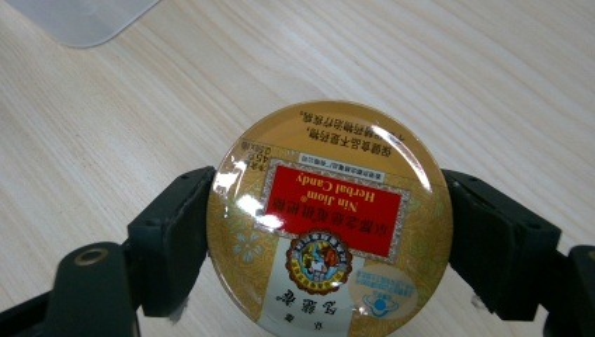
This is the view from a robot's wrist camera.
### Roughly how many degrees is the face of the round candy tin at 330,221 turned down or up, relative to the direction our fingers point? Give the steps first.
Normal (right, down, forward): x=-0.04, y=-0.05, z=-1.00
Fingers: x=-0.01, y=-0.31, z=0.95
Result: 21° up

